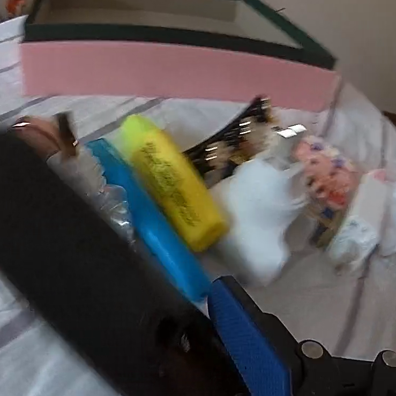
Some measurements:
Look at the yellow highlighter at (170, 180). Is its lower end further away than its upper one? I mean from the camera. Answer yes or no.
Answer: no
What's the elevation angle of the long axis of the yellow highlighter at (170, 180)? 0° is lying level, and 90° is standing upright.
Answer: 3°
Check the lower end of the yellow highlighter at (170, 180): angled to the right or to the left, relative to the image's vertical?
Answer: right
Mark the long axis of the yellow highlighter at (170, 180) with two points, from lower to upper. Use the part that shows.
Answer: (212, 244) and (126, 118)
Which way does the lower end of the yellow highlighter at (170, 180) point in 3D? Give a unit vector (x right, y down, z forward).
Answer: x=0.50, y=0.69, z=-0.52
